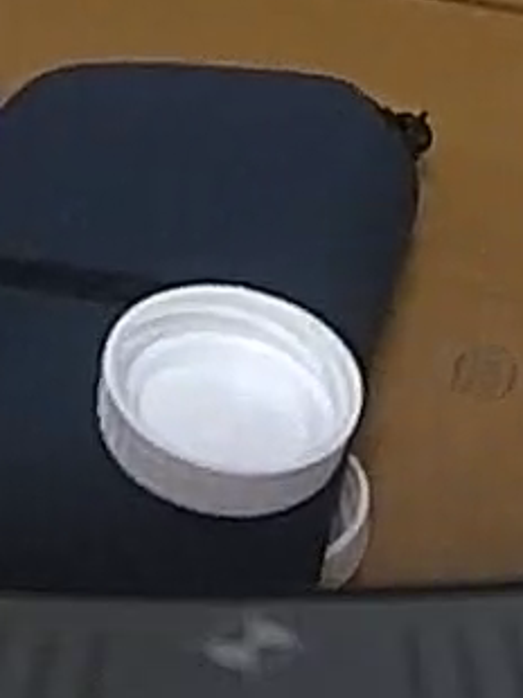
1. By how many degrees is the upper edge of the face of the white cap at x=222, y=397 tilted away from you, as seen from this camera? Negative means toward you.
35
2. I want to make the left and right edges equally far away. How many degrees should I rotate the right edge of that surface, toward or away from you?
Turn it 2° toward me
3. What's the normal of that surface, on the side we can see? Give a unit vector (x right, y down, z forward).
x=0.05, y=-0.59, z=-0.81
